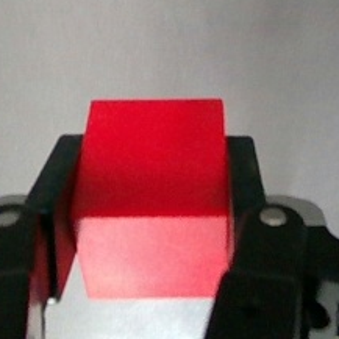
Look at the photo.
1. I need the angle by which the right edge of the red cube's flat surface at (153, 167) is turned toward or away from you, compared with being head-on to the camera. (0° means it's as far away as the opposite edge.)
7 deg toward
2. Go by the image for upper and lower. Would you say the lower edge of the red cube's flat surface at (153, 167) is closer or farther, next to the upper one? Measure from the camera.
Closer
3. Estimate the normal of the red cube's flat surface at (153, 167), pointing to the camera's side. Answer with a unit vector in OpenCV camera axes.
x=-0.08, y=-0.62, z=-0.78
